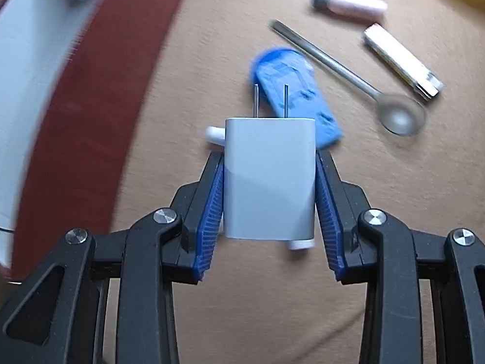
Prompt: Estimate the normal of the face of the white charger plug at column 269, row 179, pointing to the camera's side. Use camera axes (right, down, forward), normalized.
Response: x=-0.13, y=0.07, z=-0.99

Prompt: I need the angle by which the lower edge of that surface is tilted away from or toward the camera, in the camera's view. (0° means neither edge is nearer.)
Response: 4 degrees away

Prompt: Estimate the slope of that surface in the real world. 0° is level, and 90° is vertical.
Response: 15 degrees

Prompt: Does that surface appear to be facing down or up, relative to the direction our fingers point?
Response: up

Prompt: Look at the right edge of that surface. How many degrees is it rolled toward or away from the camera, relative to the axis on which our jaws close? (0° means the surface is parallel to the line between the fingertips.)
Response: 3 degrees toward

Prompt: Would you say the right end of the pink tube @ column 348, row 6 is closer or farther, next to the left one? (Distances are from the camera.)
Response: closer

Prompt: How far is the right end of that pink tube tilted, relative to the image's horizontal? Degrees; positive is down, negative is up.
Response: 11

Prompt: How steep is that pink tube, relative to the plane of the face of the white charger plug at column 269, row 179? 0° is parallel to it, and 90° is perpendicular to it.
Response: 15 degrees

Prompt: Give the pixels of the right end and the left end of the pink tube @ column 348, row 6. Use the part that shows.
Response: column 386, row 14 and column 309, row 0

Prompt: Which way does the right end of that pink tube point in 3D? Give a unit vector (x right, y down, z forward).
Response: x=0.87, y=0.36, z=-0.34

